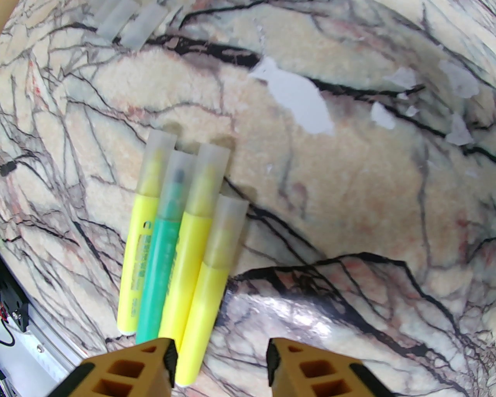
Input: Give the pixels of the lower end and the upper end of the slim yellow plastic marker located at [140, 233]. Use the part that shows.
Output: [125, 334] and [164, 131]
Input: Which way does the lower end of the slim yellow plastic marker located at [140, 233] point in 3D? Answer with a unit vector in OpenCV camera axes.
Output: (-0.28, 0.95, 0.13)
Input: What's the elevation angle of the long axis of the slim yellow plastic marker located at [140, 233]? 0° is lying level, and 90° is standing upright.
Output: 1 deg
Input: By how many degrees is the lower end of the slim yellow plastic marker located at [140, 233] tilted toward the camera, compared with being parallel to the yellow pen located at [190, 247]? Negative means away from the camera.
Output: -3
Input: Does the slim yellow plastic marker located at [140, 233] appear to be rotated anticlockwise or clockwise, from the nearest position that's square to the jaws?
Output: Clockwise
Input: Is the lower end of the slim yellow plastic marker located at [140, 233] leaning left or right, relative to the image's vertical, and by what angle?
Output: 11 deg left
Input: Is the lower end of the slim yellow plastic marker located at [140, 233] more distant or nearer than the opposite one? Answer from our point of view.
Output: More distant
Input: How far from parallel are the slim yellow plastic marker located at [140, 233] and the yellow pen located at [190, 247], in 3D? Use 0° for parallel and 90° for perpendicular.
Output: 3 deg
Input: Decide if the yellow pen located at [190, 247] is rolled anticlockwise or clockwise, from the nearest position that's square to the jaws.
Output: Clockwise
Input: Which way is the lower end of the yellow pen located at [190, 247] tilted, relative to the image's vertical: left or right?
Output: Left
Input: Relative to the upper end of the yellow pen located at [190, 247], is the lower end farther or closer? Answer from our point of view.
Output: Farther
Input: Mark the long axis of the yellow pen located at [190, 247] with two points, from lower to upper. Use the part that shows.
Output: [167, 348] and [216, 145]
